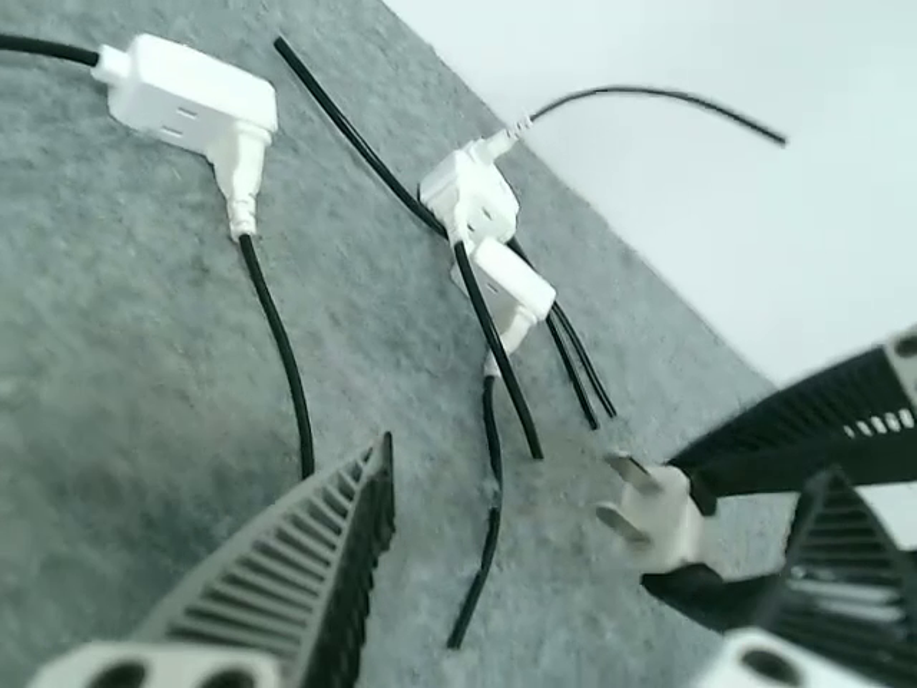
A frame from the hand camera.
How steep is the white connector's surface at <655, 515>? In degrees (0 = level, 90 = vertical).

70°

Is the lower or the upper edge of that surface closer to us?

lower

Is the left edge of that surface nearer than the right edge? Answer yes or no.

no

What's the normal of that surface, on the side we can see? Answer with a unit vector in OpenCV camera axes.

(-0.40, -0.59, -0.70)

